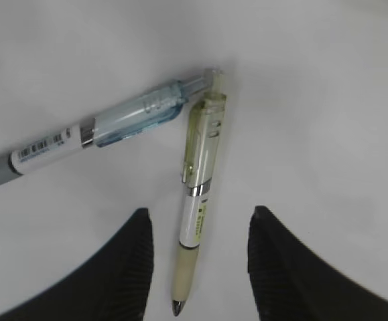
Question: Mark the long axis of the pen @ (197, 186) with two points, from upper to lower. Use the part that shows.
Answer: (213, 69) and (178, 316)

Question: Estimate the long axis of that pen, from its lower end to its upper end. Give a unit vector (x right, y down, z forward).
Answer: (0.12, -0.91, -0.39)

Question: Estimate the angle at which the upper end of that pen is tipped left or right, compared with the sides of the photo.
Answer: Right by 8°.

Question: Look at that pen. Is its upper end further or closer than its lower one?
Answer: Closer.

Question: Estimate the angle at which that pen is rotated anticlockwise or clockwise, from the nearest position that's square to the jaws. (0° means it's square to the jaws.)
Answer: Clockwise by 7°.

